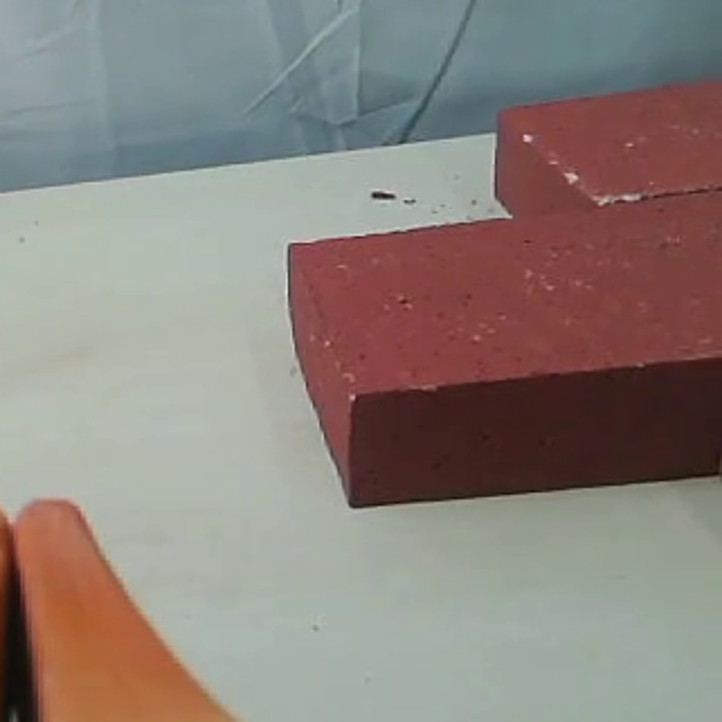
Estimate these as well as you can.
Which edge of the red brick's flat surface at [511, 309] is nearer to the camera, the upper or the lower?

lower

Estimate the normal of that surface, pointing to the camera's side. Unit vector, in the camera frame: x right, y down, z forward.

[0.00, -0.84, -0.55]

